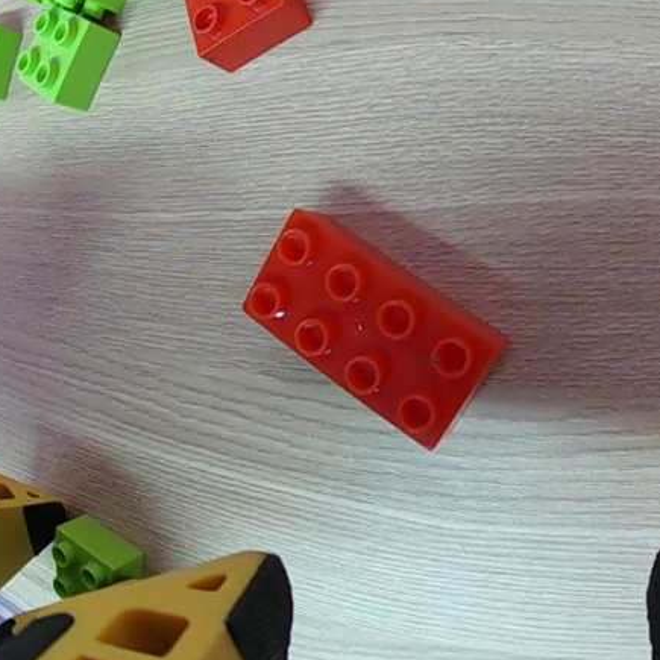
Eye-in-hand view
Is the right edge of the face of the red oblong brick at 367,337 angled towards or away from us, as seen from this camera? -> towards us
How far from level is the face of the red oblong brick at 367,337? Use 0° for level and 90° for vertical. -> 2°
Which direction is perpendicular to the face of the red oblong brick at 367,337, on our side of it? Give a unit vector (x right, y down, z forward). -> [-0.42, 0.03, -0.91]
